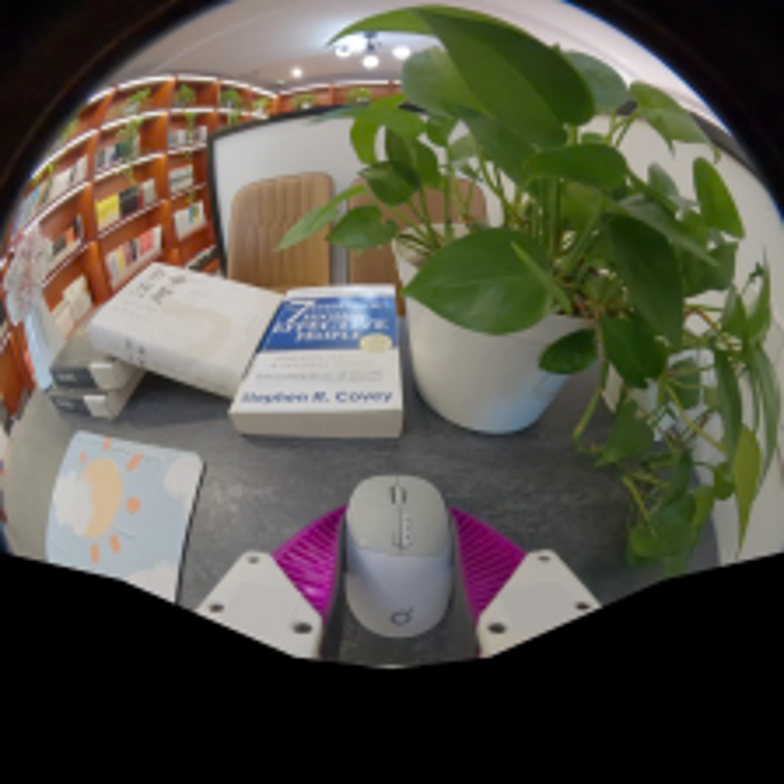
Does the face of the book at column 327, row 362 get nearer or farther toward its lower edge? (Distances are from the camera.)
nearer
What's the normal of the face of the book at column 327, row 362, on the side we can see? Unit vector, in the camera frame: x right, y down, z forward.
[0.01, -0.70, -0.71]
